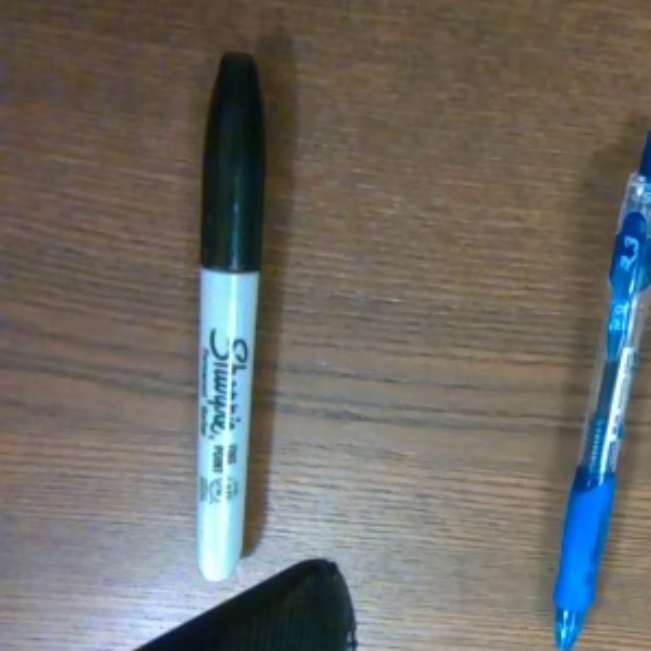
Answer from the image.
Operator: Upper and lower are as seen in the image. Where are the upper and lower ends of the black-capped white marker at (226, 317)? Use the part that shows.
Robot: (237, 53) and (218, 578)
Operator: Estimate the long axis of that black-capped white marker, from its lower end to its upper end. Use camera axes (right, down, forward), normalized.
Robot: (0.06, -0.97, -0.25)
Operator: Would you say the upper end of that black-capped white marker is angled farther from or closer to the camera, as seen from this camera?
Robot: Closer
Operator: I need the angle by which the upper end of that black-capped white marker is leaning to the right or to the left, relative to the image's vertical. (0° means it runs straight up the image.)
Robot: 2 deg right
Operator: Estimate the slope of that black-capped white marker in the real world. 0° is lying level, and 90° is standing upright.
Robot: 1 deg
